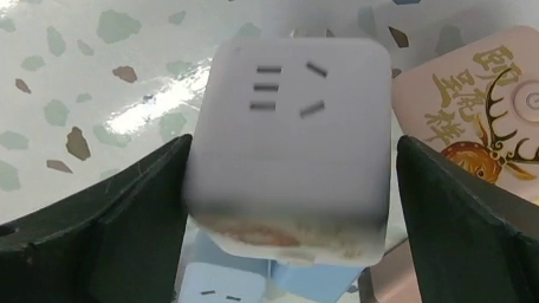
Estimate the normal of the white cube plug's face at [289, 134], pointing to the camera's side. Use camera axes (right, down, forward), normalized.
x=-0.13, y=-0.43, z=-0.89

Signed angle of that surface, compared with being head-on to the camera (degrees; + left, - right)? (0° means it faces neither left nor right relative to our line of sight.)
6

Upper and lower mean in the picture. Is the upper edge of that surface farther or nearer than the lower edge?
Farther.

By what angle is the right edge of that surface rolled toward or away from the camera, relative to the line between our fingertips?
4 degrees toward the camera.

